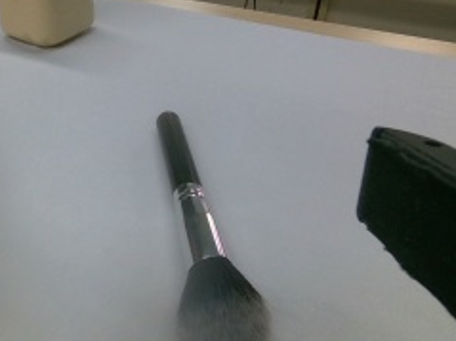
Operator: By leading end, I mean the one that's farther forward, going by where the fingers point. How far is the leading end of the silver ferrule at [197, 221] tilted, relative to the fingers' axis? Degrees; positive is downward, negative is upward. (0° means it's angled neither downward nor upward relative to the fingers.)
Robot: -13
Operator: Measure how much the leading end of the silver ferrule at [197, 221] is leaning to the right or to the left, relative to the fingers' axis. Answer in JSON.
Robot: {"direction": "left", "degrees": 5}
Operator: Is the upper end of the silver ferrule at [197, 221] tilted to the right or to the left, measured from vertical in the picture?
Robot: left
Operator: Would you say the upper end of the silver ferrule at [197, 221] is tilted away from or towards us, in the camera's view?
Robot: away
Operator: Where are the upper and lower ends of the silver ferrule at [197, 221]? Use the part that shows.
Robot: [185, 184] and [210, 259]
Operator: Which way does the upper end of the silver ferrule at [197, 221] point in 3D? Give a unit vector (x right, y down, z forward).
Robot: [-0.29, -0.62, 0.73]
